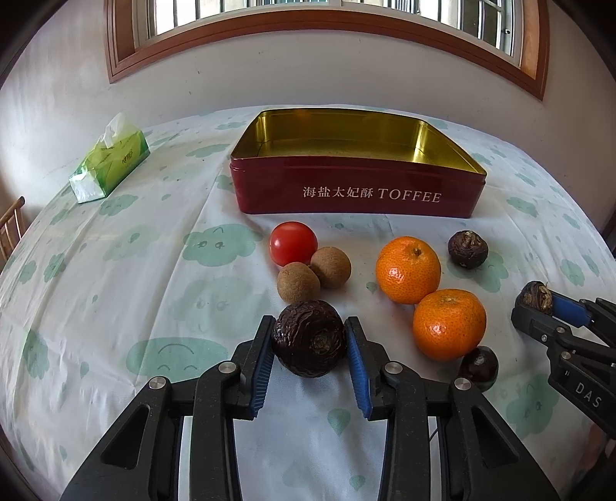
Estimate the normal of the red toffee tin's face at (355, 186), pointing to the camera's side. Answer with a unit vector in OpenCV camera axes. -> [0.01, 0.70, -0.71]
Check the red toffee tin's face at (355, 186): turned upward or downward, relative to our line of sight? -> downward
